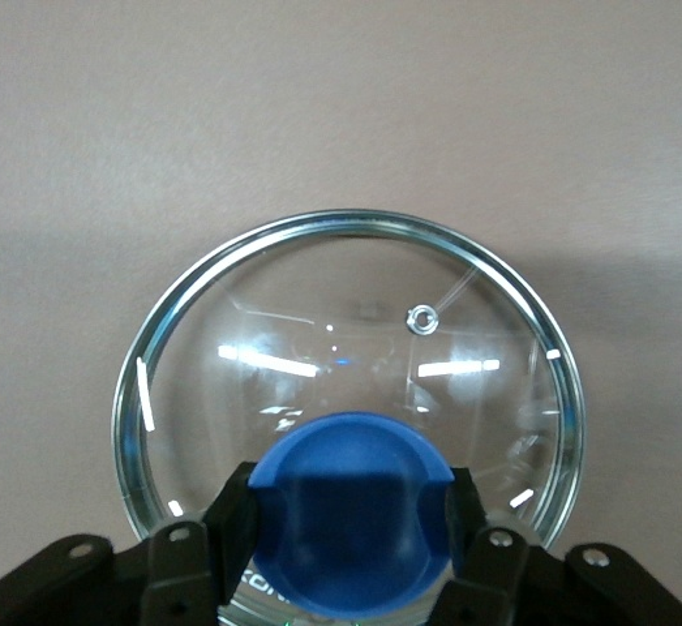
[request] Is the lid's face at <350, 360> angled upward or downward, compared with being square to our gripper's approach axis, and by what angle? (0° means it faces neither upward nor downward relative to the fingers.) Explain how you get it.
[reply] Normal (right, down, forward): [-0.09, 0.10, -0.99]
Fingers: [0.09, -0.08, 0.99]
Result: downward by 1 deg
